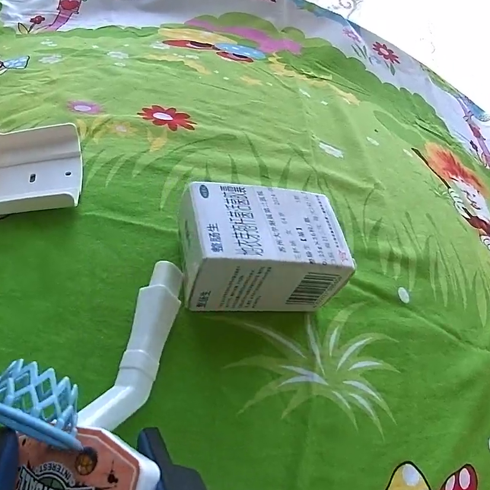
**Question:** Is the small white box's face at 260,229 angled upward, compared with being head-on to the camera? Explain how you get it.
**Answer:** Normal (right, down, forward): [0.29, -0.60, -0.75]
Result: yes

